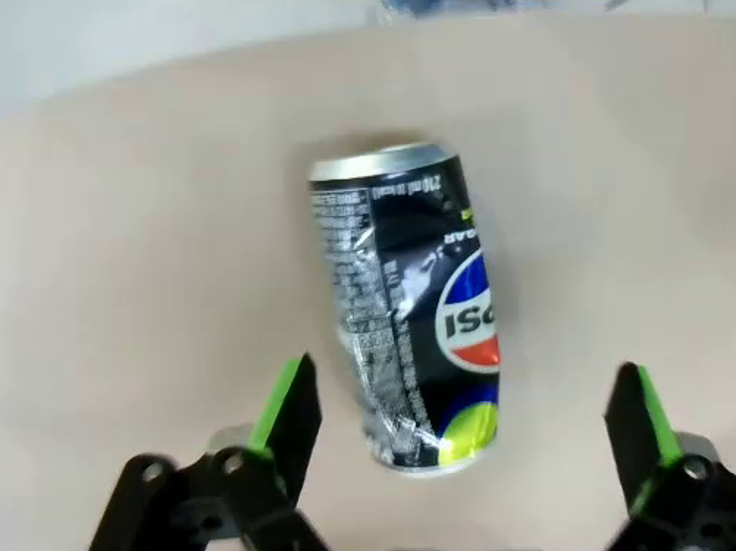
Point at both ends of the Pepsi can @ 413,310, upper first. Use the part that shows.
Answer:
387,146 and 440,473
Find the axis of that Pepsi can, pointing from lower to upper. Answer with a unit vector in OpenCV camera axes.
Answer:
[-0.17, -0.95, -0.25]
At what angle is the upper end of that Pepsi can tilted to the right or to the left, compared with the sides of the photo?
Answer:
9° left
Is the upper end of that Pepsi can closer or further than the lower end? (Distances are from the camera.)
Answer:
closer
